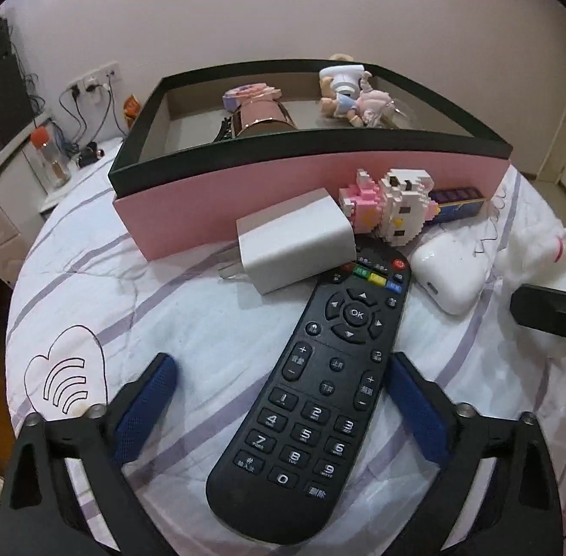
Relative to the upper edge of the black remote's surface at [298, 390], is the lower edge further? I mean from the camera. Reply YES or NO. NO
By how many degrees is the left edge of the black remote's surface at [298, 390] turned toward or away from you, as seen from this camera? toward by 4°
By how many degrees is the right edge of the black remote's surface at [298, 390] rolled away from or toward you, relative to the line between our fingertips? toward by 1°
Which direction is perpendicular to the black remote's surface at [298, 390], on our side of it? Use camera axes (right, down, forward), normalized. [0.01, -0.62, -0.78]
